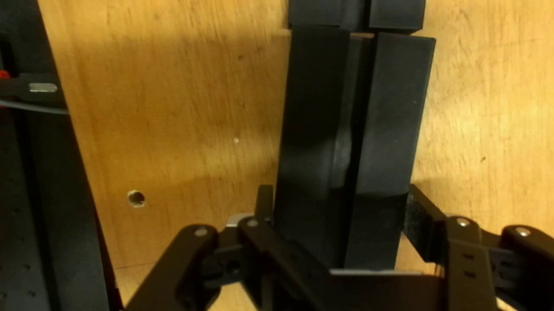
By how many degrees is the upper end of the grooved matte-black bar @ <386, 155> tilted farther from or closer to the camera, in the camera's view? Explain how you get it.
Ends: upper <409, 33>; lower <365, 272>
Axis, lower to upper (right, down, forward): [0.10, -0.97, -0.22]
Result: 12 deg closer to the camera
